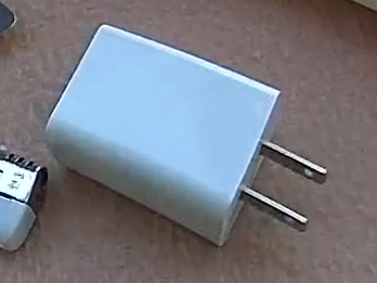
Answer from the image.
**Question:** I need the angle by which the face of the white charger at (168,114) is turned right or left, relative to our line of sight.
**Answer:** Left by 5°

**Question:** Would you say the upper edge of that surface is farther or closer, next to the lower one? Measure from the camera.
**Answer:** Farther

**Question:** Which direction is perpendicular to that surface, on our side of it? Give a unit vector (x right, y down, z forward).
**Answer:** [-0.04, -0.43, -0.90]

